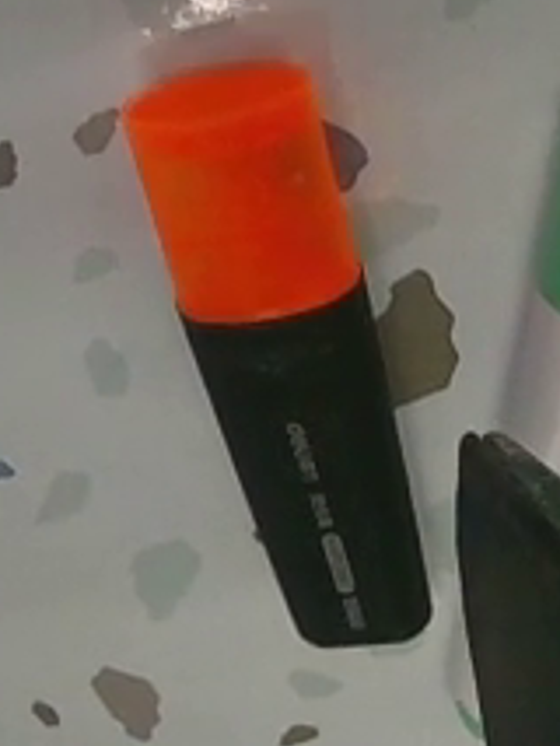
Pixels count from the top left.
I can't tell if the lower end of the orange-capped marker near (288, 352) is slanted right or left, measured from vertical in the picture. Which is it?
Right.
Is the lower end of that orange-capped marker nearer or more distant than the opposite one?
More distant.
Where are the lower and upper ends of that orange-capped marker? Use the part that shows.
(362, 651) and (217, 65)
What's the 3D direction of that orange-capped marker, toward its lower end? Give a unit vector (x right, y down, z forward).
x=0.20, y=0.77, z=0.61
